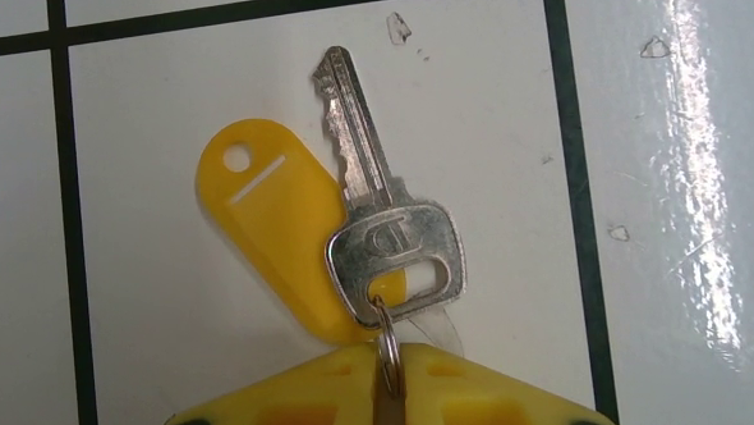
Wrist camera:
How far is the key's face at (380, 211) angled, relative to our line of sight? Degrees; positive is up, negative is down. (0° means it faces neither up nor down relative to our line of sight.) 2
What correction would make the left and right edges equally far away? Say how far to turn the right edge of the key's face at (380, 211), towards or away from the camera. Turn it 1° away from the camera
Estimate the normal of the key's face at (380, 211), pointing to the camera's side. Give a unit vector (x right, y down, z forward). (-0.03, -0.03, -1.00)
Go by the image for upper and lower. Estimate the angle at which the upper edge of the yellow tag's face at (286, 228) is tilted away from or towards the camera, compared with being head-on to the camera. 2° towards
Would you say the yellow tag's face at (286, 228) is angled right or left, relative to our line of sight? Left
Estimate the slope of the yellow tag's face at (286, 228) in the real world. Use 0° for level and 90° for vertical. 1°
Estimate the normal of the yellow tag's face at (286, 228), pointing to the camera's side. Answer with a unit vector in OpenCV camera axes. (-0.07, 0.01, -1.00)
